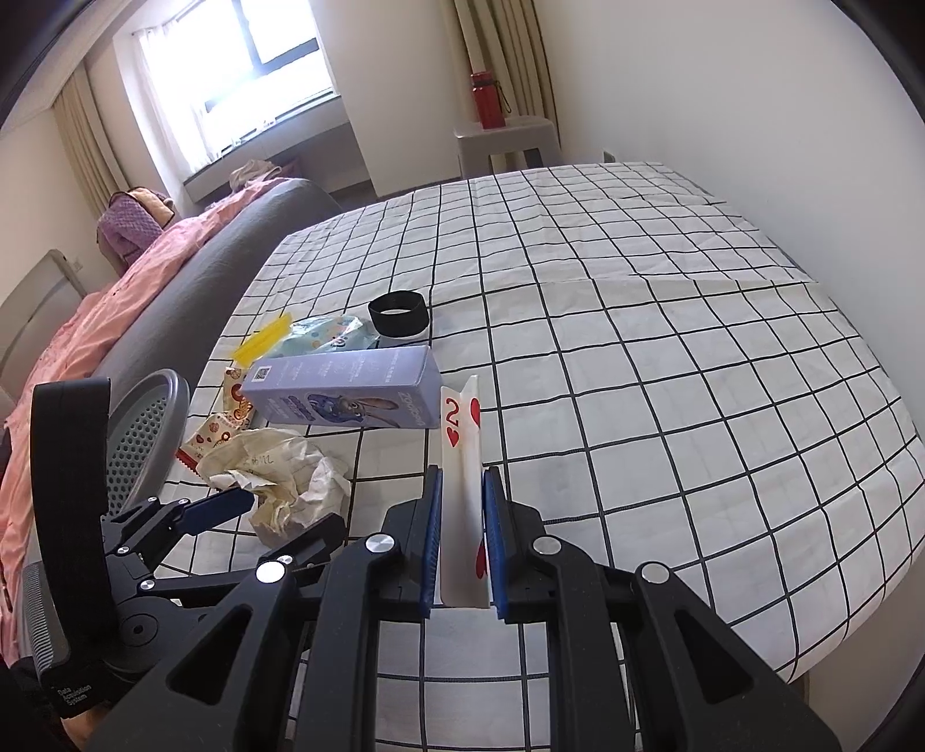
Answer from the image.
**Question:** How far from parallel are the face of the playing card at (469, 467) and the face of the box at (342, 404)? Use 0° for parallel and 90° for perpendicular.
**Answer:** 75°

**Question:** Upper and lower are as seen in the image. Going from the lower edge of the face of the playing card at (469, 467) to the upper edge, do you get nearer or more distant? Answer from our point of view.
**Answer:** more distant

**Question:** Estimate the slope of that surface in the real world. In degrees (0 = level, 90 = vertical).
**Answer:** 22°

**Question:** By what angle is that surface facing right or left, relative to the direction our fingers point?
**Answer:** 2° right

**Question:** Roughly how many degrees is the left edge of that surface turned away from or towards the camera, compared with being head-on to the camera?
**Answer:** 3° towards the camera

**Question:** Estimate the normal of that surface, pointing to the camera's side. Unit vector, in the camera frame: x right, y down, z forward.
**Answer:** x=0.03, y=-0.44, z=-0.90

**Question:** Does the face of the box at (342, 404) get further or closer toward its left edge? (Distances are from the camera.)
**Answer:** further

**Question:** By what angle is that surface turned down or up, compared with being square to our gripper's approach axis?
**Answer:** 36° down

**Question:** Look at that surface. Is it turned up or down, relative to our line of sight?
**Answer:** down

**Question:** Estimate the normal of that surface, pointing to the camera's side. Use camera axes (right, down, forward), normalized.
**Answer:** x=-0.16, y=0.74, z=-0.65

